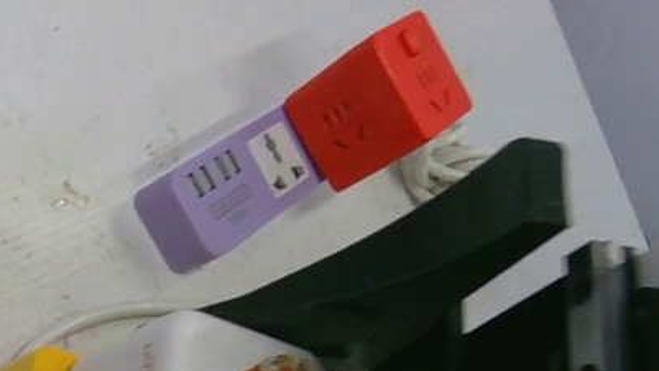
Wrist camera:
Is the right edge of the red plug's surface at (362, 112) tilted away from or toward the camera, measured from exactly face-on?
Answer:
Toward
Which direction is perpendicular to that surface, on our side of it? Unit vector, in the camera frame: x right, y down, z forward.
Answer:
[-0.45, 0.33, -0.83]
